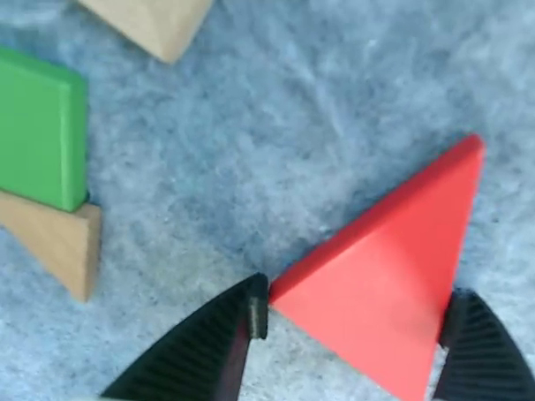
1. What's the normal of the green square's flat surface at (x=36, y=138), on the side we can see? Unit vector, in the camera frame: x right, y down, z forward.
x=-0.17, y=0.52, z=-0.84
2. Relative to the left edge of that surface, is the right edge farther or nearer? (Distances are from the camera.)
nearer
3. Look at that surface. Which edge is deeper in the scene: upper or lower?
lower
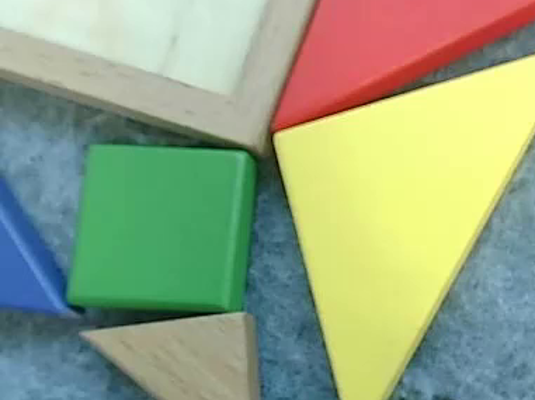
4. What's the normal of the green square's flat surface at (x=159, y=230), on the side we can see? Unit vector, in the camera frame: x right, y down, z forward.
x=-0.30, y=-0.28, z=-0.91
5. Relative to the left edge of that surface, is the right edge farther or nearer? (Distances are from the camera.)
nearer
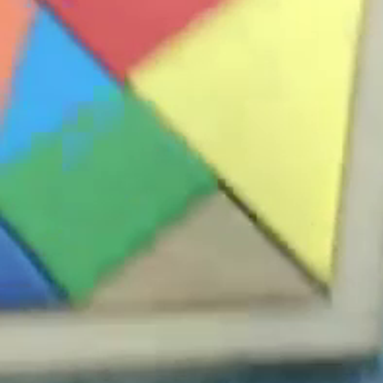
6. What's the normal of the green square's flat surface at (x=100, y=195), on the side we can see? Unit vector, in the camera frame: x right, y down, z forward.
x=-0.46, y=-0.43, z=-0.78
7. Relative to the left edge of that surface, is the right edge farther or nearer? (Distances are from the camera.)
nearer
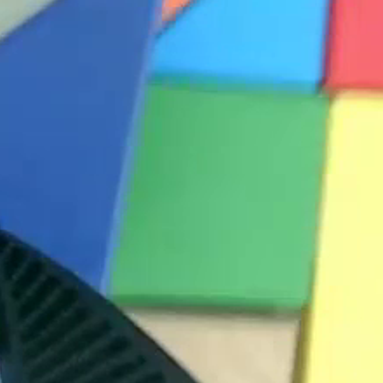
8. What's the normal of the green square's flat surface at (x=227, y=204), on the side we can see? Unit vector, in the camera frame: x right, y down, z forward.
x=0.29, y=0.19, z=-0.94
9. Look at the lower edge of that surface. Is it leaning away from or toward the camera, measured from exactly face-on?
away
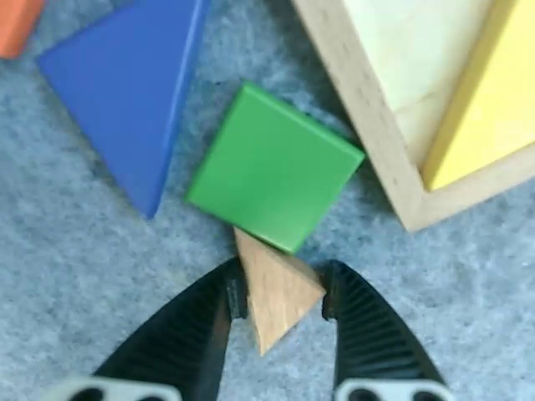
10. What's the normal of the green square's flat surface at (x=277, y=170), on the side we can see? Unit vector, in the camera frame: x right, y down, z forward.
x=-0.04, y=0.39, z=-0.92
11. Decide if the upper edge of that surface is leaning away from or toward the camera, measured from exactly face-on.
toward
